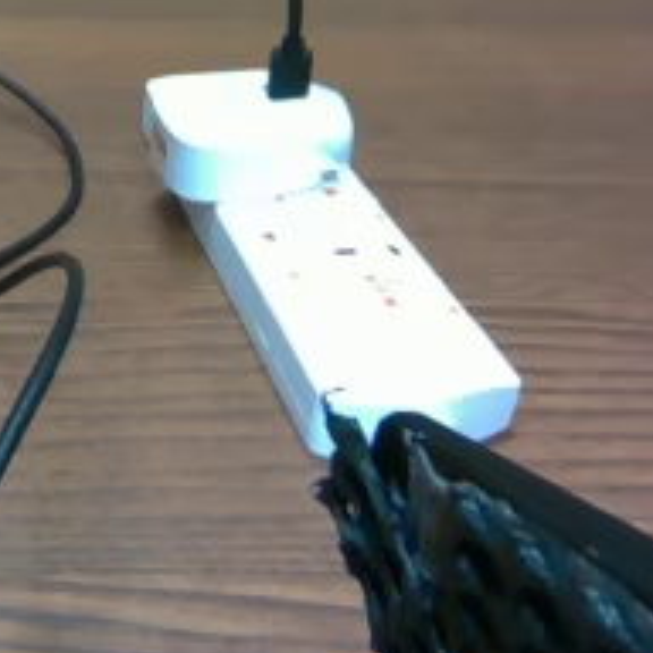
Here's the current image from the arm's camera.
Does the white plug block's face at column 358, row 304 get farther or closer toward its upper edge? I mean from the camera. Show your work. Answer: Normal (right, down, forward): (0.13, -0.76, -0.64)
Result: Farther.
